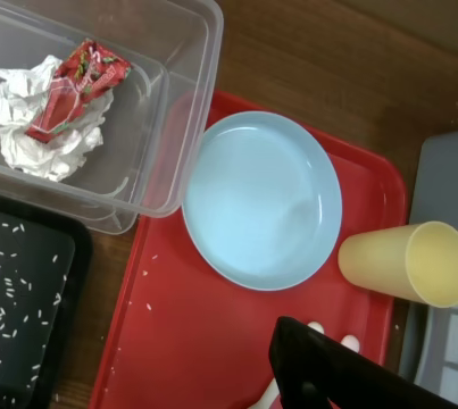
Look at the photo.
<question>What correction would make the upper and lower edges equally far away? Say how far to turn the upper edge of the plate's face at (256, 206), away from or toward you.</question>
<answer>Turn it toward me by 8°.</answer>
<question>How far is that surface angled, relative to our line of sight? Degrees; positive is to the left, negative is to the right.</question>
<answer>-34</answer>
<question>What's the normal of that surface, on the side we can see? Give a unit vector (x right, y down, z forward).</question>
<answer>x=0.50, y=-0.12, z=-0.86</answer>
